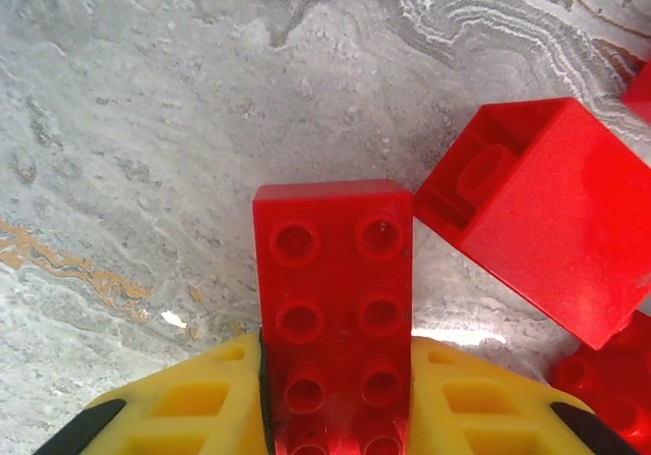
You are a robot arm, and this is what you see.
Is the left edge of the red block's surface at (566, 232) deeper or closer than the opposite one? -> closer
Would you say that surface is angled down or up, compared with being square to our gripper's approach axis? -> up
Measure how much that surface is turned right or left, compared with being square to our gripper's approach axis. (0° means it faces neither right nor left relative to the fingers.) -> right by 7 deg
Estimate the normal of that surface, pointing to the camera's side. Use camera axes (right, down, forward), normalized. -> (0.09, 0.24, -0.97)
